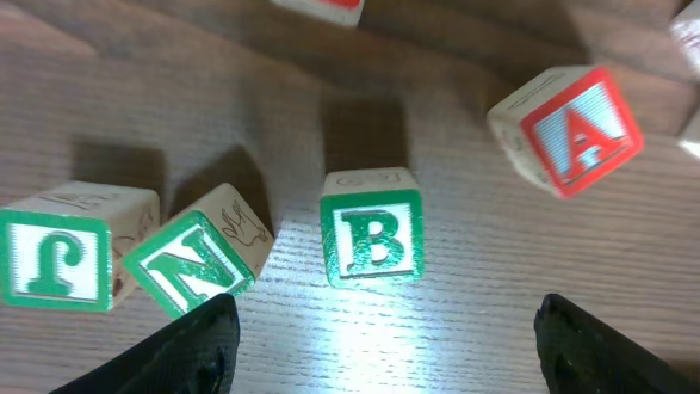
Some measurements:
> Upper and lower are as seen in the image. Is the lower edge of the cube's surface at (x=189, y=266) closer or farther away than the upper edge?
Farther away
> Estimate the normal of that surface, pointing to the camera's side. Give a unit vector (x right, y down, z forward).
(0.00, 0.29, -0.96)
